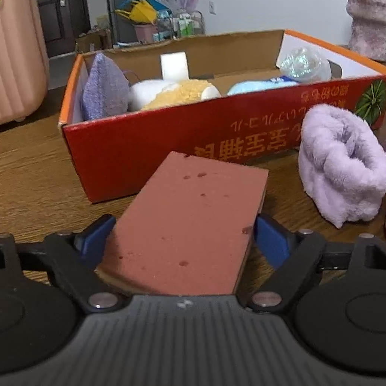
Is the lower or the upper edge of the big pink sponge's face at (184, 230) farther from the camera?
upper
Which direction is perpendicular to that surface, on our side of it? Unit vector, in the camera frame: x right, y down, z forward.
x=-0.03, y=-0.74, z=-0.67
